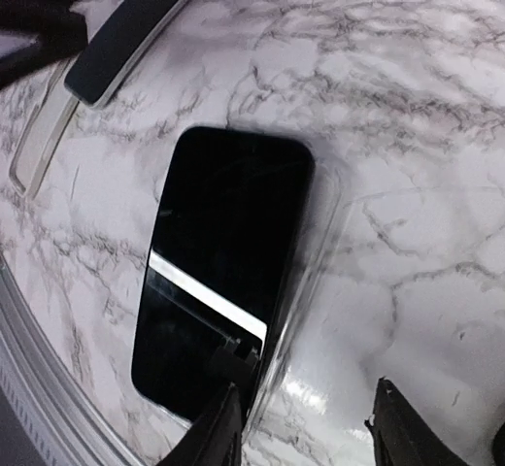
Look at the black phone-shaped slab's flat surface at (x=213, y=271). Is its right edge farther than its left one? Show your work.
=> Normal (right, down, forward): (-0.41, -0.13, -0.90)
Result: No.
